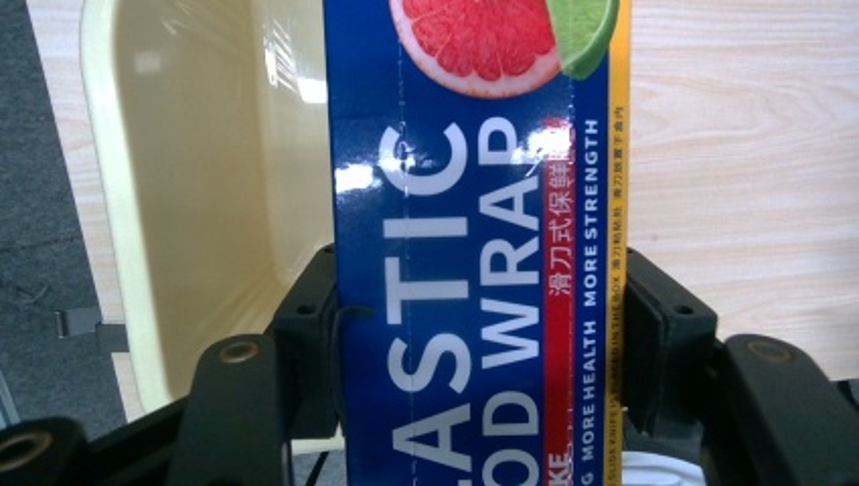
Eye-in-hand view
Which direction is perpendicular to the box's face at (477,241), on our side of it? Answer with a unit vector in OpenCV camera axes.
[0.03, 0.12, -0.99]
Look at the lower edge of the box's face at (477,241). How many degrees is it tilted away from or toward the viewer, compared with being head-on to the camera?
7° away from the viewer
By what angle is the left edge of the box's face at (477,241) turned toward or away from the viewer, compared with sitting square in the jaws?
2° toward the viewer
